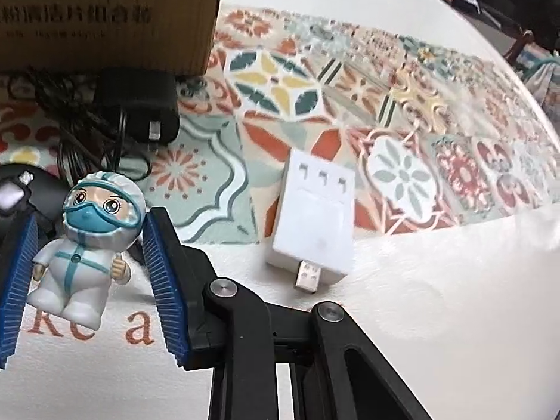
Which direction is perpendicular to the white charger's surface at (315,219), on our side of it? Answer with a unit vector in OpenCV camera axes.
x=0.37, y=-0.54, z=-0.76
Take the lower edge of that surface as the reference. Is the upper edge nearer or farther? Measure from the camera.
Farther
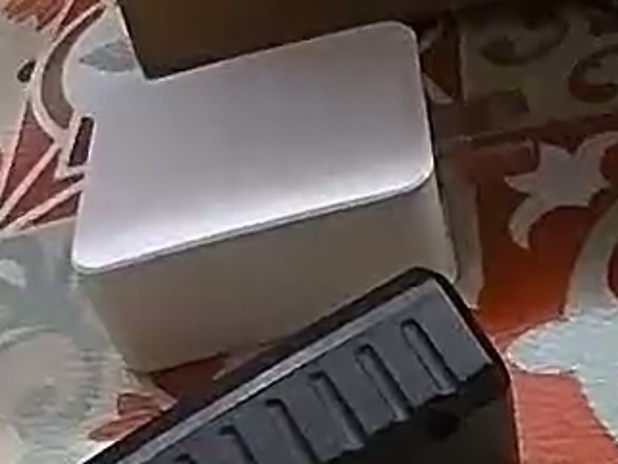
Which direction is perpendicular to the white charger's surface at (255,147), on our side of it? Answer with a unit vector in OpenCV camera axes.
x=-0.25, y=-0.72, z=-0.64
